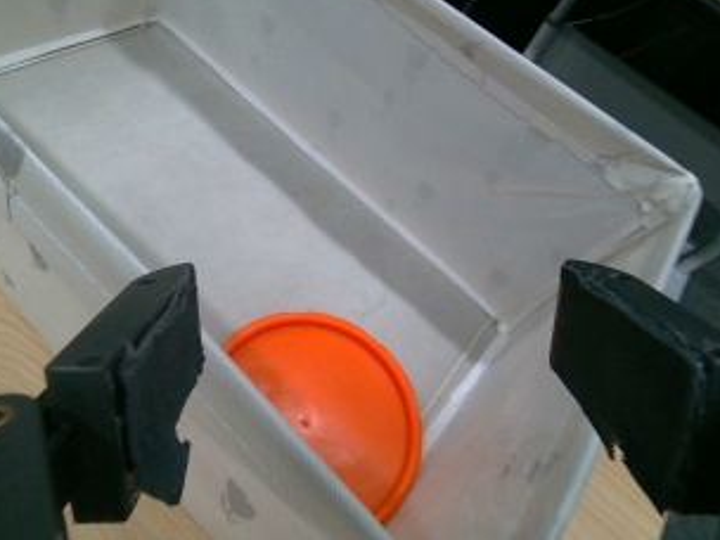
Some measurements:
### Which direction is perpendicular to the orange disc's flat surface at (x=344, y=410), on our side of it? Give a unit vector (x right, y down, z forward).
[0.22, -0.51, -0.83]

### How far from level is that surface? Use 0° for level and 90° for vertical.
5°

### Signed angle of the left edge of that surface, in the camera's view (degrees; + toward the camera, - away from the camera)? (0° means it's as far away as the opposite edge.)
12

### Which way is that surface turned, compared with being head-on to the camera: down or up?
Up

